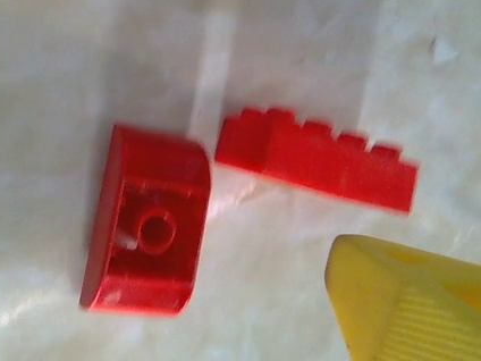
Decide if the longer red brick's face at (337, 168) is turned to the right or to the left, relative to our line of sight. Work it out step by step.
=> Normal (right, down, forward): [0.50, 0.14, -0.85]
Result: To the right
